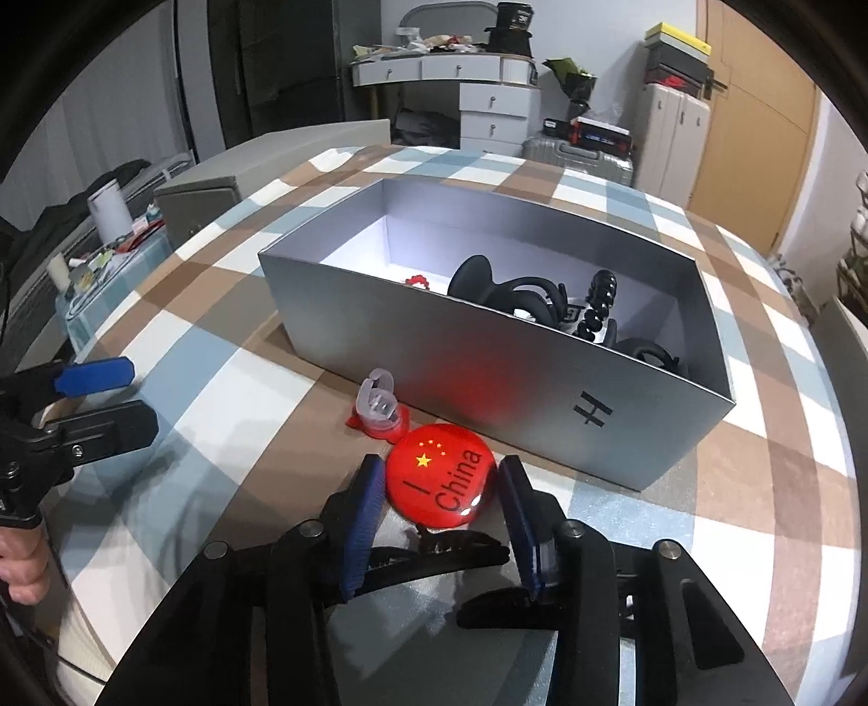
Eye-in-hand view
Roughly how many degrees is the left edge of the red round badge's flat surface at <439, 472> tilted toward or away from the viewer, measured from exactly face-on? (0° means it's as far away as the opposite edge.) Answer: Toward by 2 degrees.
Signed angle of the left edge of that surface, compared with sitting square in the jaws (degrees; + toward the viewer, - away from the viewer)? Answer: 2
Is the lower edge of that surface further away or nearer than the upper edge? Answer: Nearer.
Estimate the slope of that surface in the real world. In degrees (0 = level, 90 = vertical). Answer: 2 degrees.
